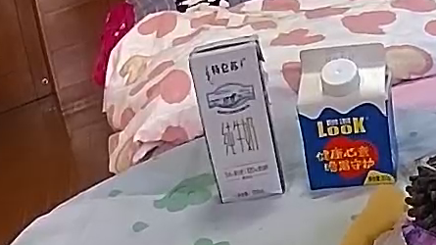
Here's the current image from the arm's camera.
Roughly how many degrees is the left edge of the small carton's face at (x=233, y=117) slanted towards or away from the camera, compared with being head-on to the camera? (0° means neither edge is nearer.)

Away by 5°

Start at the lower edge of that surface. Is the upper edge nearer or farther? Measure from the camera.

Nearer

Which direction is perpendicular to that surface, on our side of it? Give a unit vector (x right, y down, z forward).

x=-0.11, y=0.32, z=-0.94

